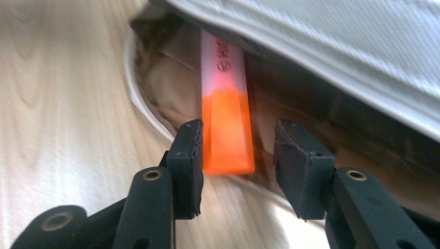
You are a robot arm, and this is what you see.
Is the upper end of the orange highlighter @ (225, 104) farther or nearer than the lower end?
farther
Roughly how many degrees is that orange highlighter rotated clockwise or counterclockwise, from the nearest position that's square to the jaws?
6° CCW
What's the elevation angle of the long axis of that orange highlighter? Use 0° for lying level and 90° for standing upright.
2°
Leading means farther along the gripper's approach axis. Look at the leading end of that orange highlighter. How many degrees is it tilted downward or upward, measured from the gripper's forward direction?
50° up
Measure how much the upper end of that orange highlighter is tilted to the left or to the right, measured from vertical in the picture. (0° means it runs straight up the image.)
5° left
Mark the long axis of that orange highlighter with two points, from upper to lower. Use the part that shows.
(217, 29) and (231, 175)
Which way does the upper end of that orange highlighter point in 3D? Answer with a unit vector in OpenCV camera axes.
(-0.08, -0.92, 0.38)
